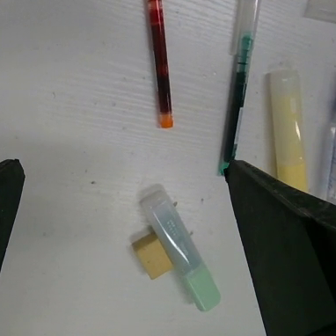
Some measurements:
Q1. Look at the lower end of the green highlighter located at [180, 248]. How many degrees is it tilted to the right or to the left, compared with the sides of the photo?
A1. right by 27 deg

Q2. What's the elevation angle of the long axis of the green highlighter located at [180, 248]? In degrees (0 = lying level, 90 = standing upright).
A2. 5 deg

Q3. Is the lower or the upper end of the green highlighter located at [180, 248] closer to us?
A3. upper

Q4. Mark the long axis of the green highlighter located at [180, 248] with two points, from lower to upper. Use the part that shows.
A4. [211, 308] and [152, 193]

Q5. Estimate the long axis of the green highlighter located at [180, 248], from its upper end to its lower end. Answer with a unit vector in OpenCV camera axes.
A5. (0.41, 0.84, 0.35)

